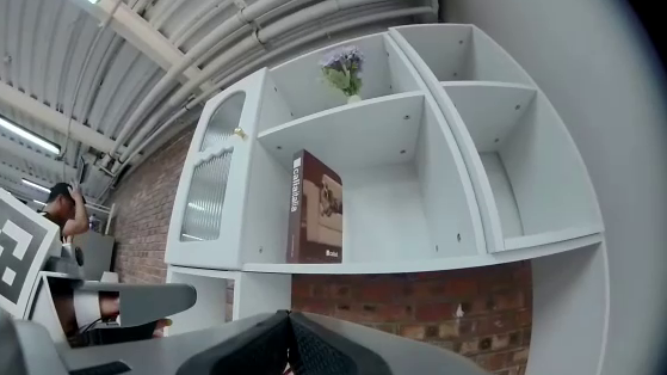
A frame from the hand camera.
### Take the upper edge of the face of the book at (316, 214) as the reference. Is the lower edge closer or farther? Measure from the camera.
Closer

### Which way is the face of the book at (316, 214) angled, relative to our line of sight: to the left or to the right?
To the right

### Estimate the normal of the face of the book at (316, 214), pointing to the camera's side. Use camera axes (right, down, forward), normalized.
(0.84, -0.23, -0.50)

